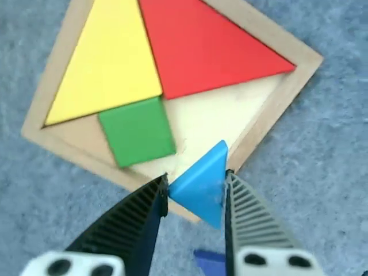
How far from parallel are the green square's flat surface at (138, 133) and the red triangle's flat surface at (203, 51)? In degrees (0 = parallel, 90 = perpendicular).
1°
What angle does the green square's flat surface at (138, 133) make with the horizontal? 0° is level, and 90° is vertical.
2°
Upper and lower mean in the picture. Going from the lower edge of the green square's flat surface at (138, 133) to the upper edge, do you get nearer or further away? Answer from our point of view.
Nearer
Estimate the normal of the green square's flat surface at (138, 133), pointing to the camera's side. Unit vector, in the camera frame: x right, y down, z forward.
x=-0.02, y=0.39, z=-0.92
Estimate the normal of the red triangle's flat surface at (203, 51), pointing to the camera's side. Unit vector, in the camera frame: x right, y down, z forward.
x=-0.01, y=0.38, z=-0.92
